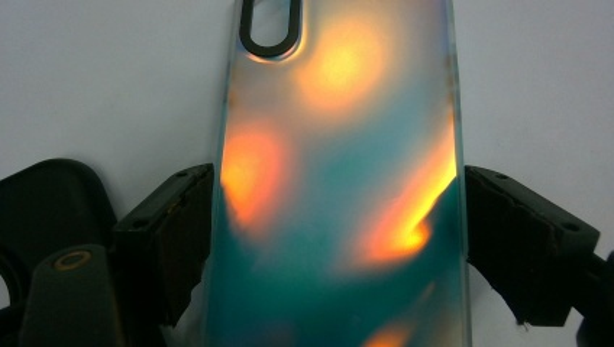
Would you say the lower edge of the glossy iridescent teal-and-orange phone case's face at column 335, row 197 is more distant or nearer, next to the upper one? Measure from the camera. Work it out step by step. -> Normal (right, down, forward): x=-0.05, y=-0.22, z=-0.97
Result: nearer
